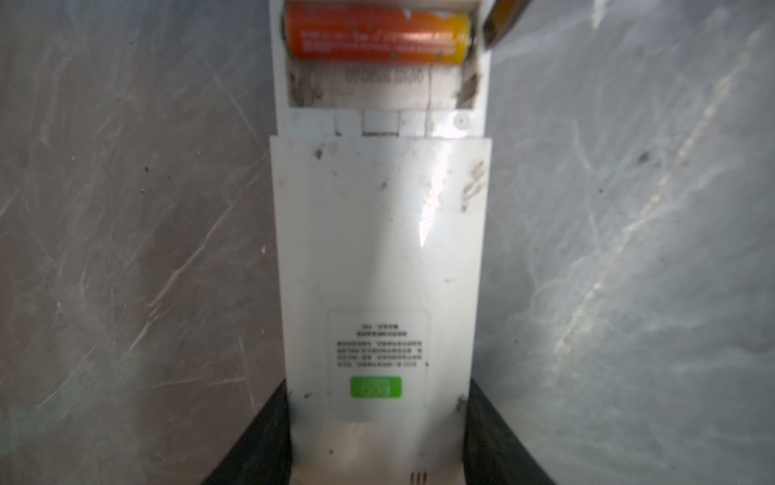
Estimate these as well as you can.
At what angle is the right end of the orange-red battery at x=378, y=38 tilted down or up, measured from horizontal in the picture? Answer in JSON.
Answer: {"direction": "none", "degrees": 0}
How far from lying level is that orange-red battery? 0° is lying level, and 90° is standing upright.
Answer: 20 degrees.
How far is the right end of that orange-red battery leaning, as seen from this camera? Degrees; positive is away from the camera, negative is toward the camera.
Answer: 1
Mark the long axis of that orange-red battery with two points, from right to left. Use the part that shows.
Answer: x=472, y=38 and x=283, y=38
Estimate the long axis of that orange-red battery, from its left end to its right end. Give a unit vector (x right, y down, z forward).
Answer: x=1.00, y=-0.01, z=0.05
